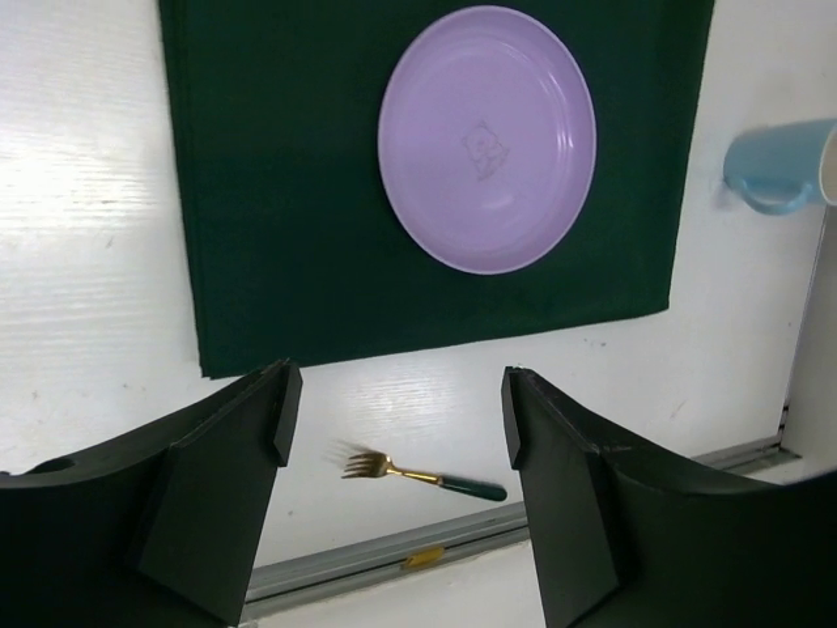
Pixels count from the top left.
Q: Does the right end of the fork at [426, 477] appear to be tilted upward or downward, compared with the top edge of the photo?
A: down
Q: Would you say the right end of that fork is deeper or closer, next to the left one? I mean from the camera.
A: deeper
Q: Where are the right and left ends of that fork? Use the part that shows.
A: [506, 496] and [347, 459]
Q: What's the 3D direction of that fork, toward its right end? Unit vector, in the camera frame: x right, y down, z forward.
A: x=0.84, y=0.33, z=0.43
